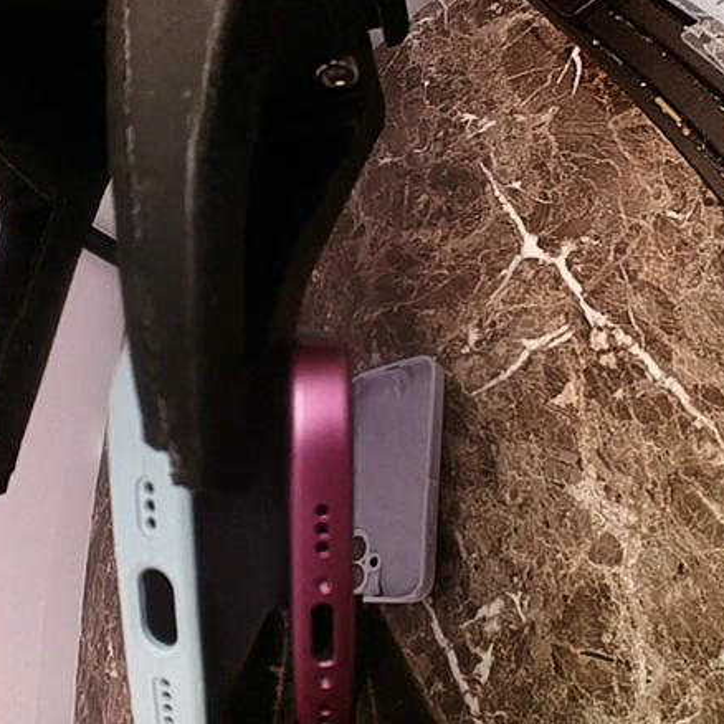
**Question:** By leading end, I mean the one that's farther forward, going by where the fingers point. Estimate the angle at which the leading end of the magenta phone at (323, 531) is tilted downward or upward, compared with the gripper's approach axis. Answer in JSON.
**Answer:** {"direction": "up", "degrees": 61}

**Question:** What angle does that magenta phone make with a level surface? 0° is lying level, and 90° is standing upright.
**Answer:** 22 degrees

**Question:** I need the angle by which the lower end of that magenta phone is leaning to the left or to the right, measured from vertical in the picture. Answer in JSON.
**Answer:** {"direction": "none", "degrees": 0}

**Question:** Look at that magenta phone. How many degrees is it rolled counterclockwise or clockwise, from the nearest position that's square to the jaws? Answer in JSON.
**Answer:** {"direction": "CW", "degrees": 1}

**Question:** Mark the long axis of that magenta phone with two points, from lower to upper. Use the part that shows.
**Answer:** (324, 723) and (321, 339)

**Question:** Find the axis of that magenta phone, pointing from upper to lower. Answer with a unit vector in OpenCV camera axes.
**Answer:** x=0.02, y=1.00, z=-0.03

